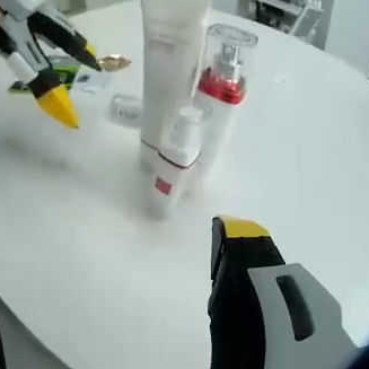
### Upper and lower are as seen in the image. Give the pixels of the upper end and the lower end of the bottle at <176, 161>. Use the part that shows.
<190, 104> and <157, 217>

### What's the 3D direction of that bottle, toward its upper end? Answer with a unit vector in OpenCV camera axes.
[0.24, -0.67, -0.70]

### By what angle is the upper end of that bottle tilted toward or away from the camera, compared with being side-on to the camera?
Toward by 43 degrees.

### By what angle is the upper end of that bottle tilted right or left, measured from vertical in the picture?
Right by 16 degrees.

